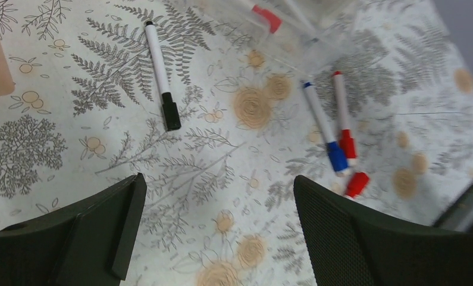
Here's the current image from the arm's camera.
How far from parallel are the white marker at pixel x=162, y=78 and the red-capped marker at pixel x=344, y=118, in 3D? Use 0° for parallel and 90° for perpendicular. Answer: 13 degrees
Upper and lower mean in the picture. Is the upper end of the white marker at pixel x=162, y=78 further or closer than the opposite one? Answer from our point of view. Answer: further
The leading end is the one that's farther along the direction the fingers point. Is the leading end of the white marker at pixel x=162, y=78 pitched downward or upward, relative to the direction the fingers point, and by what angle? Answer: up by 32 degrees
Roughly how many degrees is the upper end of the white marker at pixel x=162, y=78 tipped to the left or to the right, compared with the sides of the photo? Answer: left by 14 degrees
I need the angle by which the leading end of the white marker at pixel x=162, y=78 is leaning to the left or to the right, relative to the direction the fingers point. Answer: left by 18 degrees
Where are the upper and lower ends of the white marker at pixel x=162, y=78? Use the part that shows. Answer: x=148, y=21 and x=174, y=130
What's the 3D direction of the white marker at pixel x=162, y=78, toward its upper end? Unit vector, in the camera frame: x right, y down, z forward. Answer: (-0.27, -0.95, 0.13)
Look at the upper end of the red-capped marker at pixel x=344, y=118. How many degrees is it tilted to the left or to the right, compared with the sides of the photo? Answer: left by 8 degrees
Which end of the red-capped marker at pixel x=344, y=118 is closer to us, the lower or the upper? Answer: lower
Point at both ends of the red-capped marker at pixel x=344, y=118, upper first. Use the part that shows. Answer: x=337, y=71 and x=350, y=166
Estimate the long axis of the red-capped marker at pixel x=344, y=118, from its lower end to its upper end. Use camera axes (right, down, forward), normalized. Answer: (-0.05, -0.98, 0.20)
